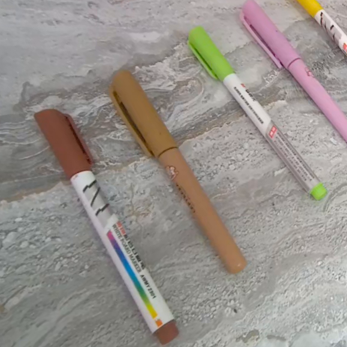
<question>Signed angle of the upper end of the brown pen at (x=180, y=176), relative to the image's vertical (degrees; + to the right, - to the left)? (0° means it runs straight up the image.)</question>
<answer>-33</answer>
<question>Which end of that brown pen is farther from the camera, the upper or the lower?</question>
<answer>Upper</answer>
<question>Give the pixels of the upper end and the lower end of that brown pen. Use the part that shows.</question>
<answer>(x=112, y=73) and (x=242, y=269)</answer>
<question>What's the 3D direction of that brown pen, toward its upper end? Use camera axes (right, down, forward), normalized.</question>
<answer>x=-0.49, y=-0.79, z=0.37</answer>
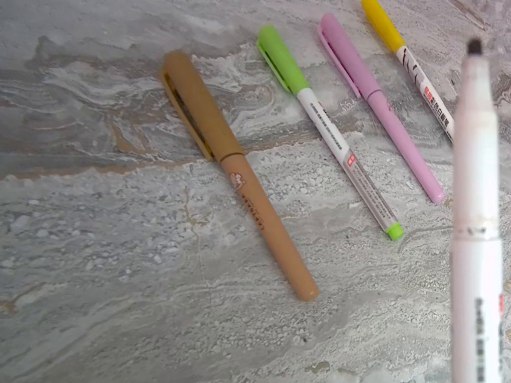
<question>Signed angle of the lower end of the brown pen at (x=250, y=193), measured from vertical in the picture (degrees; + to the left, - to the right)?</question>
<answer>-31</answer>
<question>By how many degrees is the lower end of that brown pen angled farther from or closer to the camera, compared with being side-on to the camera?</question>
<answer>25 degrees closer</answer>
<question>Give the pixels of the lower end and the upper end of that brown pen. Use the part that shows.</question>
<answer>(x=314, y=298) and (x=165, y=53)</answer>
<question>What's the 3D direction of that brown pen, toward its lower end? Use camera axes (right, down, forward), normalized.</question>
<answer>x=0.43, y=0.82, z=-0.39</answer>
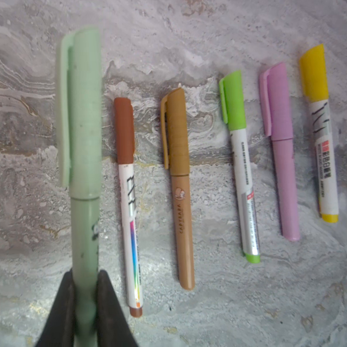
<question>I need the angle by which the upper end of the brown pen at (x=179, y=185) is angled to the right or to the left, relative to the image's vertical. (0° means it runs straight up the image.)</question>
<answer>5 degrees left</answer>
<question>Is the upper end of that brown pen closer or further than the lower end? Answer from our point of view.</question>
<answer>Closer</answer>
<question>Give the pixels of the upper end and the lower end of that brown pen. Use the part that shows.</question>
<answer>(x=171, y=89) and (x=188, y=290)</answer>
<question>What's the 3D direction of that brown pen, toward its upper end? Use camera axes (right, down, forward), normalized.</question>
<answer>x=-0.08, y=-0.99, z=-0.10</answer>
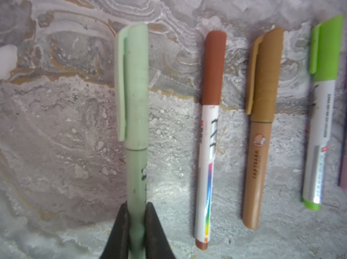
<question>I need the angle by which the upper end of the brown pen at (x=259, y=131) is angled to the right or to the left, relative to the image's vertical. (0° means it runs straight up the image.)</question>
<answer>5 degrees right</answer>
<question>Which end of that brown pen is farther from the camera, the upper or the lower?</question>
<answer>Lower</answer>
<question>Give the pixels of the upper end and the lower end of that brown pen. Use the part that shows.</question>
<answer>(x=268, y=29) and (x=250, y=229)</answer>
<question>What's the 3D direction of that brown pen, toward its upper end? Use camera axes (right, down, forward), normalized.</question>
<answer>x=0.01, y=-0.99, z=-0.17</answer>
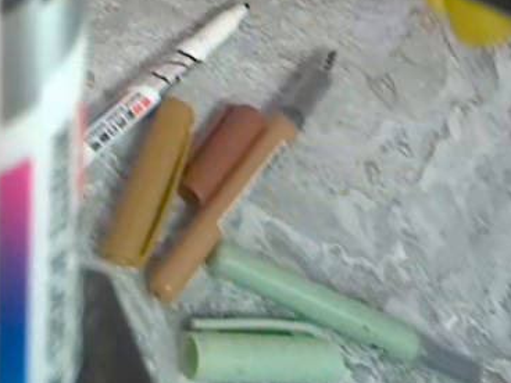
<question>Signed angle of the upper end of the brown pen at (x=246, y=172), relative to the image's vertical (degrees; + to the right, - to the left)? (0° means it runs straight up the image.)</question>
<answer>37</answer>
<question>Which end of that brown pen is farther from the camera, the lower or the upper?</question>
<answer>Upper</answer>
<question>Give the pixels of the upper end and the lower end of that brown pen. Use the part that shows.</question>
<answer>(x=335, y=53) and (x=154, y=296)</answer>
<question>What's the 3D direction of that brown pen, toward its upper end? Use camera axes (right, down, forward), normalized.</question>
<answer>x=0.53, y=-0.65, z=0.55</answer>
